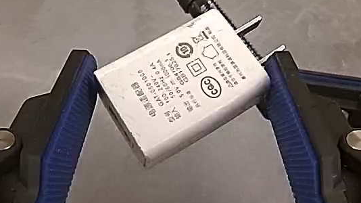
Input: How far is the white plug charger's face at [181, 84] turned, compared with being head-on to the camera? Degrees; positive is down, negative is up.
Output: -20
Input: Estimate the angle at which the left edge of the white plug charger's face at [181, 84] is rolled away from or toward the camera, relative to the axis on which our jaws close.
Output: toward by 2°
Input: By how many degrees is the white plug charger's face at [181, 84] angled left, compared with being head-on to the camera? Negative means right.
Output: -3
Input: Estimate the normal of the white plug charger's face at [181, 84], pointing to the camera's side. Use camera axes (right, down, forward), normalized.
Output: (0.05, -0.31, -0.95)
